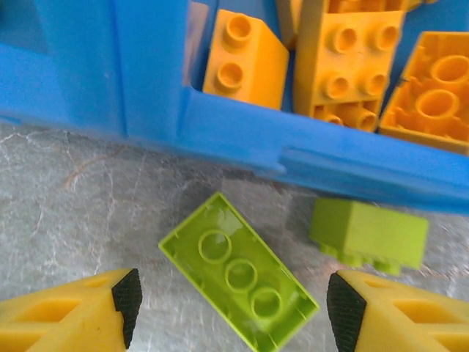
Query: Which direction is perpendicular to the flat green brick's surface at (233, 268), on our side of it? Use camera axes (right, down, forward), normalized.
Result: [0.17, 0.00, -0.98]
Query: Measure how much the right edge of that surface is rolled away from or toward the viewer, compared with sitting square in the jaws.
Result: Away from the viewer by 11°
